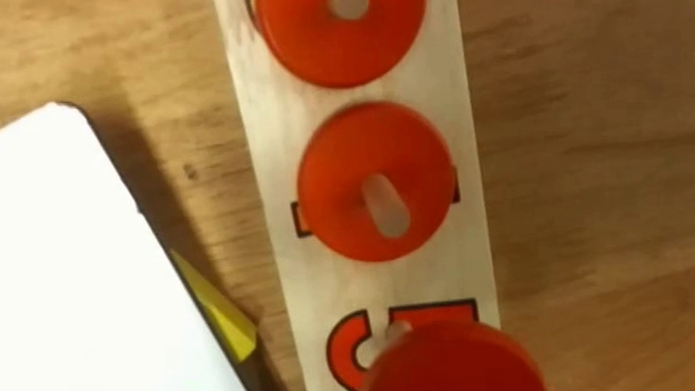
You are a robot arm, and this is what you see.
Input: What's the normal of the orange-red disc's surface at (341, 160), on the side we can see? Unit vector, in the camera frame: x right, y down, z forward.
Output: (0.10, 0.21, -0.97)
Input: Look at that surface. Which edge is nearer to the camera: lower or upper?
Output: the upper edge
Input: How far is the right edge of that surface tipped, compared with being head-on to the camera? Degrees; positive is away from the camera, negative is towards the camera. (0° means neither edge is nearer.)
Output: 6
